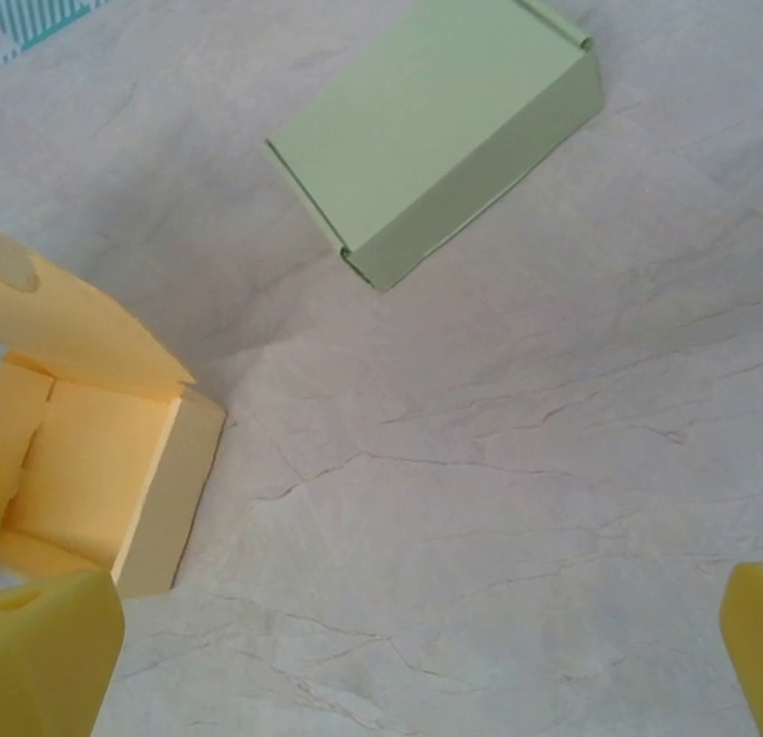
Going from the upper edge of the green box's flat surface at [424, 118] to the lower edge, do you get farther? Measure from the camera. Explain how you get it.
Normal (right, down, forward): x=-0.43, y=-0.28, z=-0.86
Result: No.
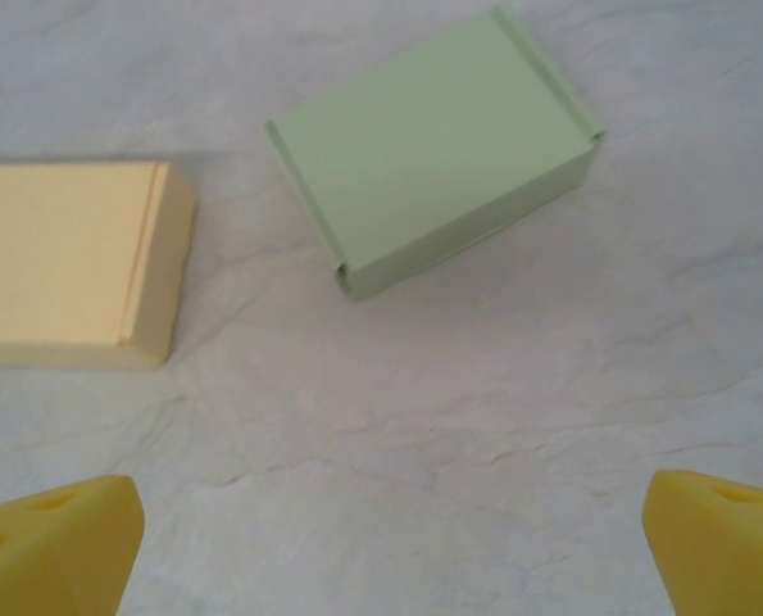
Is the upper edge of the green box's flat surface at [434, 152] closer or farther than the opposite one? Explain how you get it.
Normal (right, down, forward): x=-0.10, y=-0.27, z=-0.96
Result: Farther.
